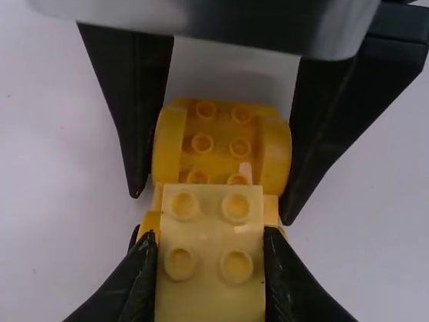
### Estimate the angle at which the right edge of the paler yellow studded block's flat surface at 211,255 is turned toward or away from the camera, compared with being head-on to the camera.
away by 1 degree

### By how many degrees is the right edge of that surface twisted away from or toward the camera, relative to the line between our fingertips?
toward by 1 degree

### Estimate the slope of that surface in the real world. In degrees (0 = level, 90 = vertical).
4 degrees

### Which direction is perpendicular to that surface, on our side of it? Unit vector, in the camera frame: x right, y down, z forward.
x=0.03, y=-0.28, z=-0.96

